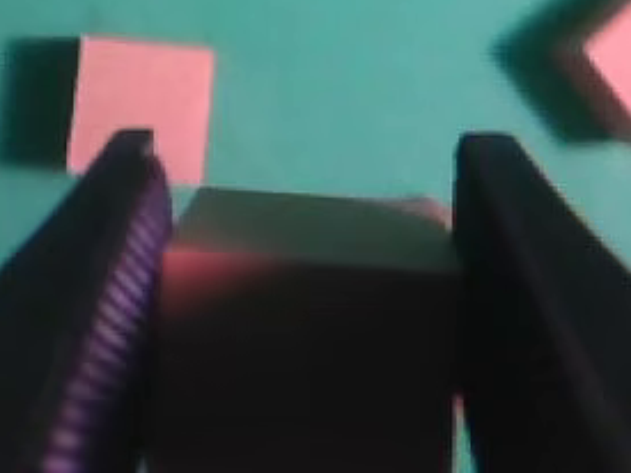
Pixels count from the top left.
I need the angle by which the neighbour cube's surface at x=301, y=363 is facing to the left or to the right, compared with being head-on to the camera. 0 degrees
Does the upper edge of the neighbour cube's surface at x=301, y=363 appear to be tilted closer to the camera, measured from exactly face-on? yes
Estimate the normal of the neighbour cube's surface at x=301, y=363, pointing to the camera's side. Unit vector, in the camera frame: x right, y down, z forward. x=0.01, y=0.25, z=-0.97
